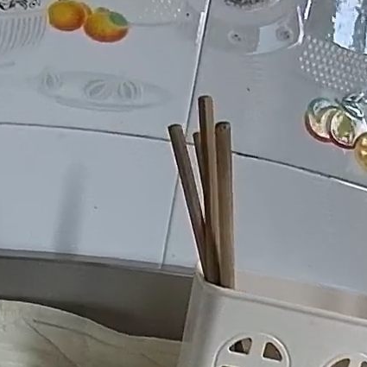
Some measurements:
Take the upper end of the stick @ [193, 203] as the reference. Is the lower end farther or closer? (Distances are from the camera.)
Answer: Farther.
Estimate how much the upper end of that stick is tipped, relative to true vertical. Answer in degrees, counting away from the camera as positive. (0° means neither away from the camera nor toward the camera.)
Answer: -16
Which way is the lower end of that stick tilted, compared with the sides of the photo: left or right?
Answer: Right.
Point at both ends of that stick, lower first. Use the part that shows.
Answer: [210, 284] and [174, 124]
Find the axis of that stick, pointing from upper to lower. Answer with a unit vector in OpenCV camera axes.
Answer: x=0.20, y=0.93, z=0.30
